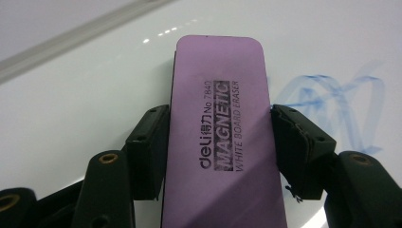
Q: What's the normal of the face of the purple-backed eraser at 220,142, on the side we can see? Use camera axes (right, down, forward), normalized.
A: [0.05, -0.40, -0.91]
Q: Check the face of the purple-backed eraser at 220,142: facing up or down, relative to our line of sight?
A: Up.
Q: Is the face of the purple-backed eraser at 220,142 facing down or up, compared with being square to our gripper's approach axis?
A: Up.
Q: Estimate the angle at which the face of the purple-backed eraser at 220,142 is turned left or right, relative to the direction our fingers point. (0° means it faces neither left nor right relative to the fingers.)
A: Right by 4 deg.
